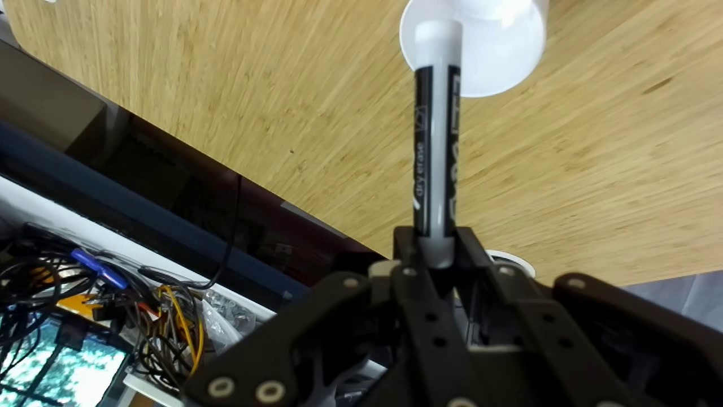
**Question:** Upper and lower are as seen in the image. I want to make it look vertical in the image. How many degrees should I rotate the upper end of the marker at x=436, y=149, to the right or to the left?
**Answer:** Turn it 1 degree left.

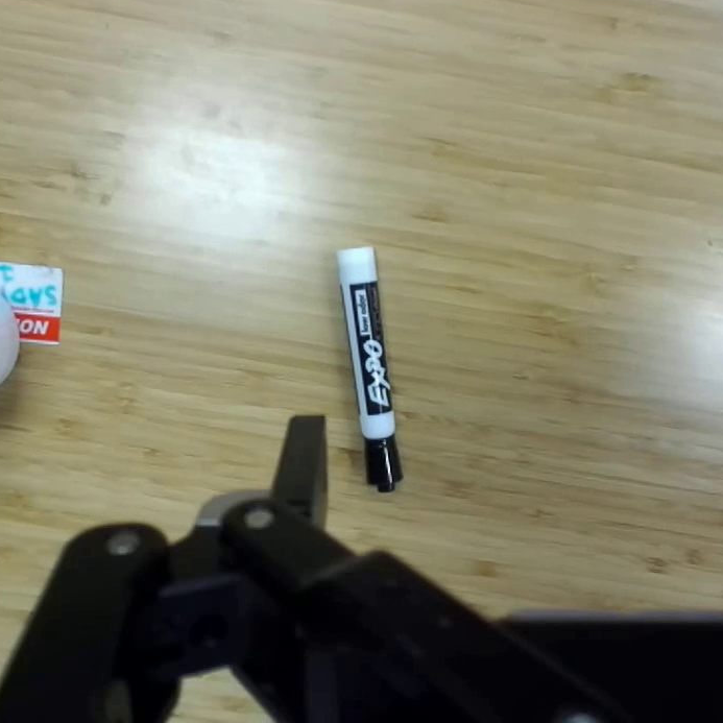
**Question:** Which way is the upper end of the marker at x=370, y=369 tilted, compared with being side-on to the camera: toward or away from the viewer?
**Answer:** Toward.

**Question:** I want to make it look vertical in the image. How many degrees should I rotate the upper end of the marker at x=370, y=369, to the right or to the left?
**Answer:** Turn it 7 degrees right.

